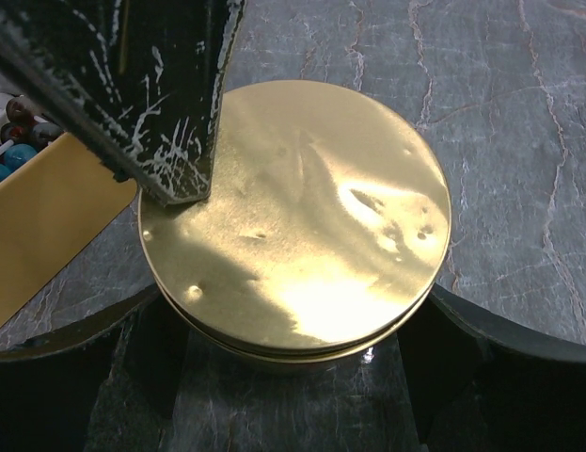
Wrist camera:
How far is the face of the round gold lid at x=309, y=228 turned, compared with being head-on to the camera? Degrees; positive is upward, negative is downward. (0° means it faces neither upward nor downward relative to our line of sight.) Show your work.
Normal (right, down, forward): (-0.01, -0.44, -0.90)
Result: 26

